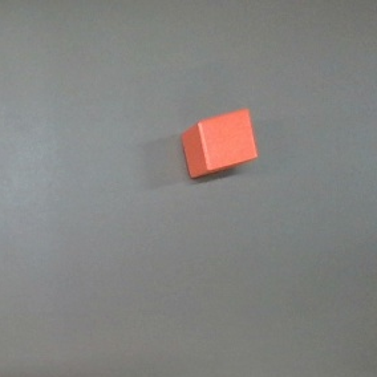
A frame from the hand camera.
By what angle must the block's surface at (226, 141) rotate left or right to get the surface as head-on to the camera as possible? Turn it left by 13°.
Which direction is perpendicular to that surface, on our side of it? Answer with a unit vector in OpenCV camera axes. x=0.17, y=-0.06, z=-0.98
